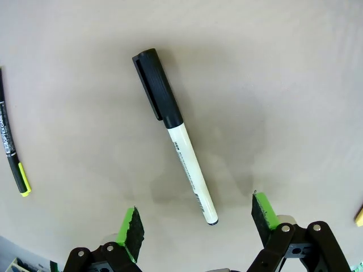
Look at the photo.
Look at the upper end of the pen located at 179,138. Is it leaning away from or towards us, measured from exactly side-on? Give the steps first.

Ends: upper 142,52; lower 215,223
Axis, lower to upper (right, down, forward): (-0.37, -0.87, -0.33)
Result: Towards

